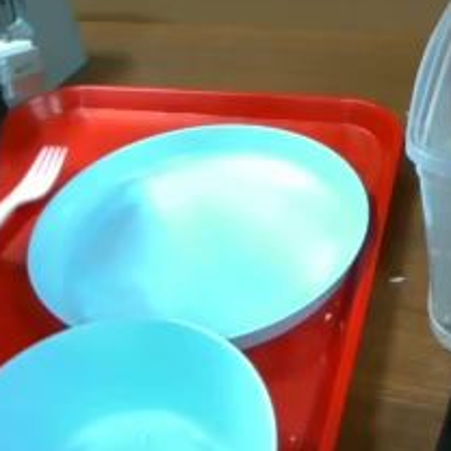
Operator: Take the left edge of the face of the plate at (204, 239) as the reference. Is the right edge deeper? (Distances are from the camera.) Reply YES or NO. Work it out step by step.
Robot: Normal (right, down, forward): (-0.14, -0.77, -0.62)
Result: NO
